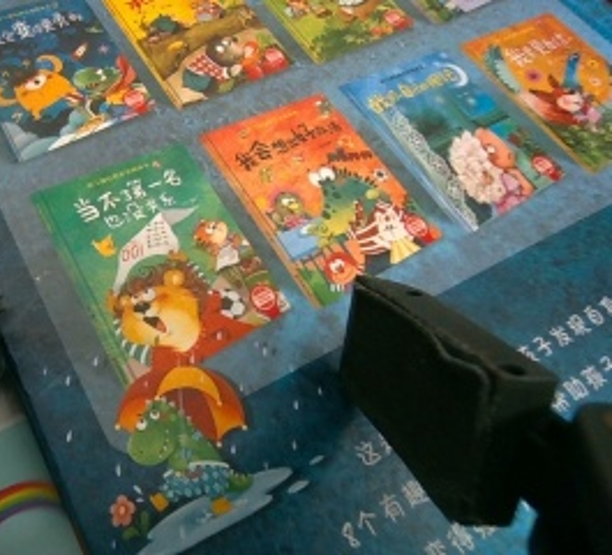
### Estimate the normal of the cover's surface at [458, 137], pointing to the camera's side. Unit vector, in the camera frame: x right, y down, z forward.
(0.40, -0.39, -0.83)

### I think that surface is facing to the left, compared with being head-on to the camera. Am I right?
No.

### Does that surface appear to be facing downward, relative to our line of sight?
No.

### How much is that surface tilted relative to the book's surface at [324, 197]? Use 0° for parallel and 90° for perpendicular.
2°.

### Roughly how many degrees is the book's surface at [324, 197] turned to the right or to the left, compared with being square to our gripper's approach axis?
8° right.

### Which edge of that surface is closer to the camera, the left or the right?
Left.

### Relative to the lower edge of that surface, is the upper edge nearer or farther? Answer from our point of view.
Farther.

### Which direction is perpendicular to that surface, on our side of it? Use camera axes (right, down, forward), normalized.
(0.40, -0.43, -0.81)

